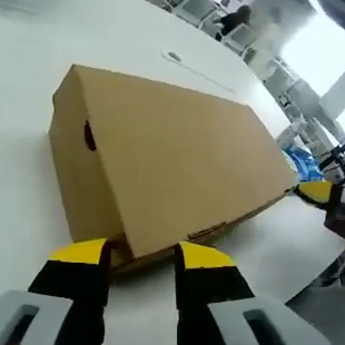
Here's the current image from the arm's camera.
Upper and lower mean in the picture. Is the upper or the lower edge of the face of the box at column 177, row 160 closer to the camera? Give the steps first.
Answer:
Normal (right, down, forward): [0.59, -0.48, -0.65]
Result: lower
